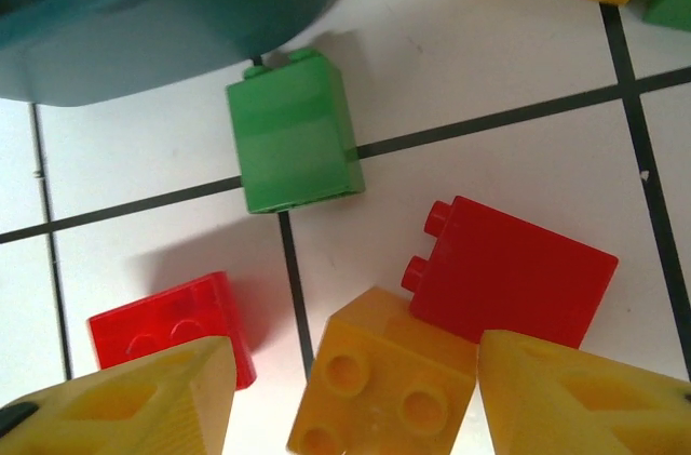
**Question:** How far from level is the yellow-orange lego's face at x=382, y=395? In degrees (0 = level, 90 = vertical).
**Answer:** 3 degrees.

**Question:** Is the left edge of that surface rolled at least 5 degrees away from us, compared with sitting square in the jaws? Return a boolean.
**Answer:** True

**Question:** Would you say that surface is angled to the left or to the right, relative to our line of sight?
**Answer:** Left.

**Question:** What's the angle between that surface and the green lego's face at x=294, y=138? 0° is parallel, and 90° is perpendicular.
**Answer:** 2 degrees.

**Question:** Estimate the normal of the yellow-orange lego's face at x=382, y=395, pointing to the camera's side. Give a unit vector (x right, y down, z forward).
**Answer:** (-0.25, 0.07, -0.97)

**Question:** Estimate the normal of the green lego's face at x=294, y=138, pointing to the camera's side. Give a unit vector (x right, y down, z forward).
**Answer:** (-0.29, 0.05, -0.96)

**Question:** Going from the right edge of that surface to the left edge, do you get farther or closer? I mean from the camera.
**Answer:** Farther.

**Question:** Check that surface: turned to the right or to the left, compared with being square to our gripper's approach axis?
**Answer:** Left.

